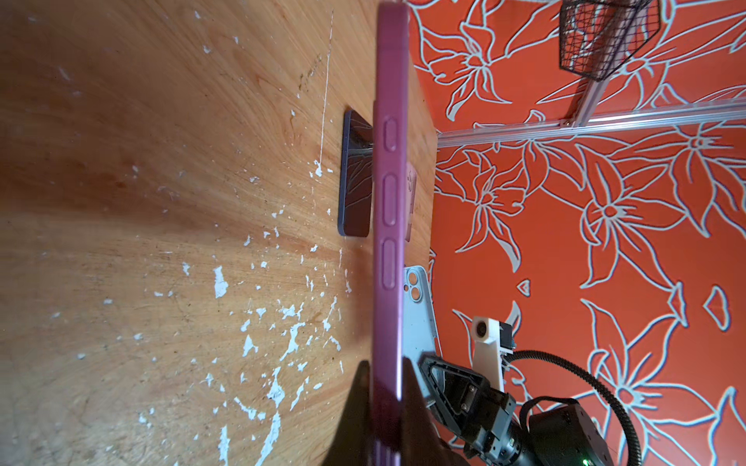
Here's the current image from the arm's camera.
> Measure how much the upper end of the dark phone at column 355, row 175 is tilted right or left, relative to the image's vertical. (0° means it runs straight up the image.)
Right by 2°.
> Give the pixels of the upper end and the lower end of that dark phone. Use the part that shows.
column 358, row 110 and column 353, row 236
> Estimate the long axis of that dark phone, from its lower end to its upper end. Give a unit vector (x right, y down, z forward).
(0.04, -1.00, -0.02)
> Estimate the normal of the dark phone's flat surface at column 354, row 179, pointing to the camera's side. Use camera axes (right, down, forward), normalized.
(0.90, 0.04, -0.44)
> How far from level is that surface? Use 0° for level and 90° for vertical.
1°.
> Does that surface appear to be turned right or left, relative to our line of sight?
Right.
